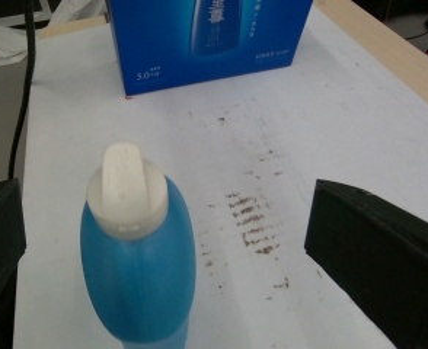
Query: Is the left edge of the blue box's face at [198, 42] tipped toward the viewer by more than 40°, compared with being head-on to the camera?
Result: No.
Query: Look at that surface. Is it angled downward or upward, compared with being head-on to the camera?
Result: Down.
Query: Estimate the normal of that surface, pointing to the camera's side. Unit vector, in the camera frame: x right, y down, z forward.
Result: x=0.30, y=0.78, z=-0.56
